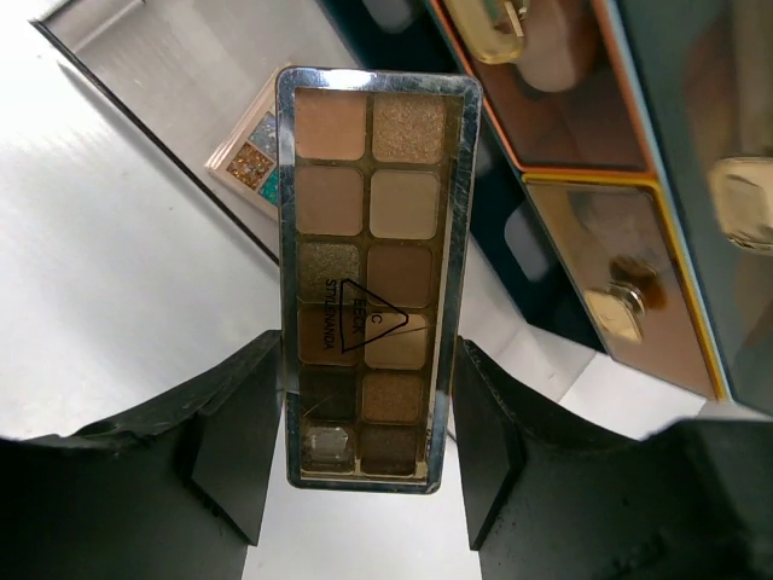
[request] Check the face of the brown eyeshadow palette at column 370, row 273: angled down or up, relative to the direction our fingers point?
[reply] up
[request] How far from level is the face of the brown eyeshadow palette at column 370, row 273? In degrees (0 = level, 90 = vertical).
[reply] 31°
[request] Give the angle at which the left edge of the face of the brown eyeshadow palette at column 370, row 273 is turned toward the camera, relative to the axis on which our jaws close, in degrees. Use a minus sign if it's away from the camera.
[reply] 2
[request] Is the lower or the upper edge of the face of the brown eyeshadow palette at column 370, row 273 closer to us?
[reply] the upper edge
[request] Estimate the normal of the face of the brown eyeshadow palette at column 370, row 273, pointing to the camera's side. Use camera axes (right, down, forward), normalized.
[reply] (0.02, 0.34, -0.94)
